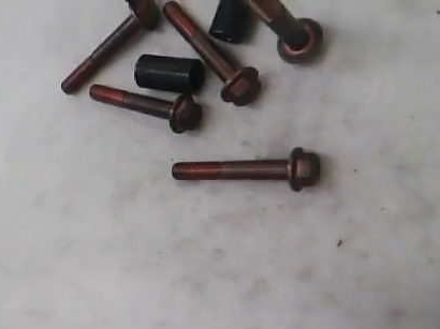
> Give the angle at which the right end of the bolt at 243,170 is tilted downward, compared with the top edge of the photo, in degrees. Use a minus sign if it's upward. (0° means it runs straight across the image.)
-1
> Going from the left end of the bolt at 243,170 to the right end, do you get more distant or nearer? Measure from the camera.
Nearer
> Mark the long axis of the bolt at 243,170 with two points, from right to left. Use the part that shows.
320,168 and 172,171
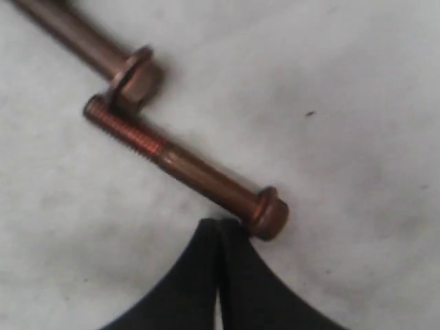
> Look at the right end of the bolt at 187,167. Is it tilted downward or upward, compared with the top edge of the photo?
Downward
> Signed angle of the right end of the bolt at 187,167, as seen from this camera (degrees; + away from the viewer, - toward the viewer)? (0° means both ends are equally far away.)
7
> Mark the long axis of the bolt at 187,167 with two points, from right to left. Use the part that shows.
283,227 and 86,105
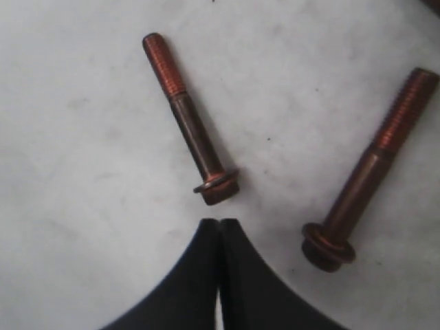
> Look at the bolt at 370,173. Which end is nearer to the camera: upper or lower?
The upper end
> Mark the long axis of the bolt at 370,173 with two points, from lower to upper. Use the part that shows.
316,266 and 429,71
